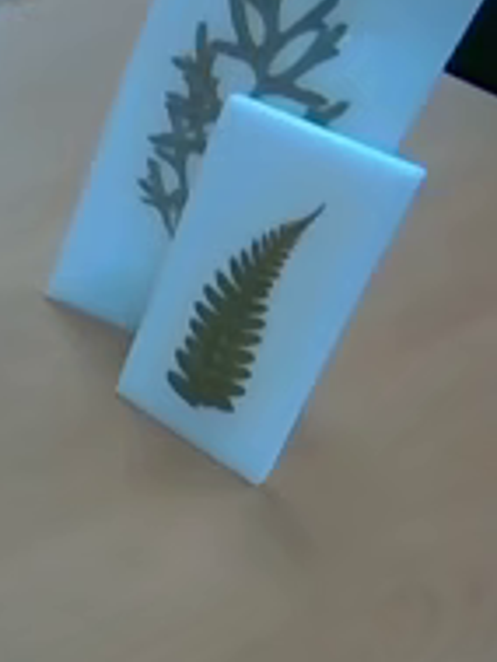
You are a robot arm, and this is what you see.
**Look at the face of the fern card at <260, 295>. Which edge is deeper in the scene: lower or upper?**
Lower

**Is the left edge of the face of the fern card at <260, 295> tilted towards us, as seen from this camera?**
Nope

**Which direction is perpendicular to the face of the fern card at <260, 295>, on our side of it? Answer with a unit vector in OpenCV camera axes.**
x=-0.47, y=0.21, z=-0.86

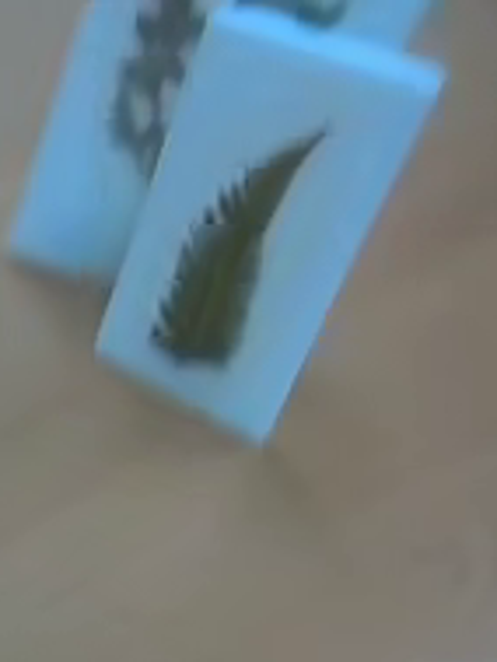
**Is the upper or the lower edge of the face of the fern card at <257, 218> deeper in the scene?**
Lower

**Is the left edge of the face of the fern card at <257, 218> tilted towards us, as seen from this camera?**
Nope

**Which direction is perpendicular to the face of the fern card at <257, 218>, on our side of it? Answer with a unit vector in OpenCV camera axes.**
x=-0.41, y=0.28, z=-0.87

